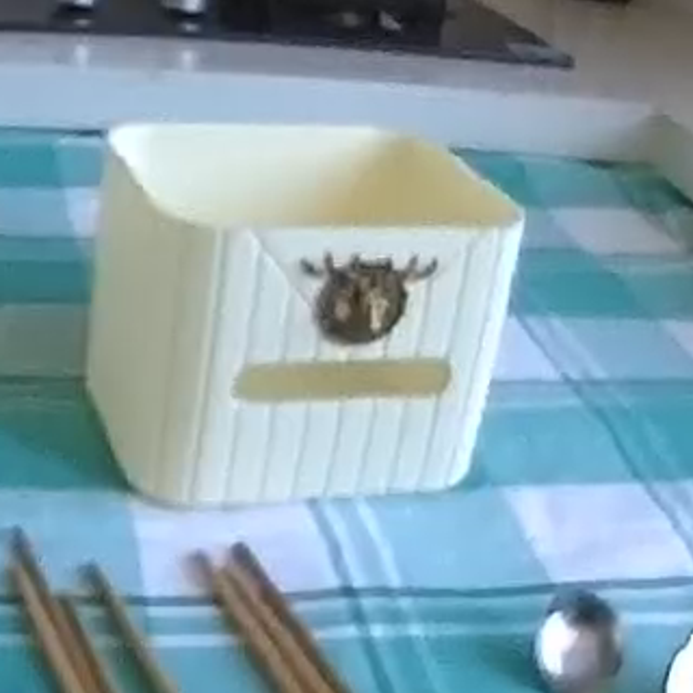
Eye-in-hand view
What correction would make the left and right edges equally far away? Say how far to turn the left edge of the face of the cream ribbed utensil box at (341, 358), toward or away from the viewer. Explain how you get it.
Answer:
Normal (right, down, forward): (0.36, 0.46, -0.81)
Result: Turn it away from the viewer by 24°.
